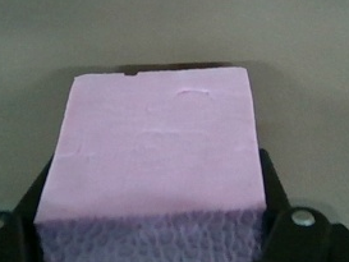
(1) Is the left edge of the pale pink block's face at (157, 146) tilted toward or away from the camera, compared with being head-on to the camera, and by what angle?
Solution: Away by 5°
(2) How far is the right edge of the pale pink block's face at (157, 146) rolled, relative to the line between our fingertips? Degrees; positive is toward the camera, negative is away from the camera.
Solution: 1
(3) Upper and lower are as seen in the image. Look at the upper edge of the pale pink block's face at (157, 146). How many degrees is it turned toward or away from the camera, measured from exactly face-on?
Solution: Away by 47°
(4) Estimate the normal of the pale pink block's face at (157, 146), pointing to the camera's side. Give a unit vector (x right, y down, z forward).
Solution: (-0.04, -0.75, -0.66)
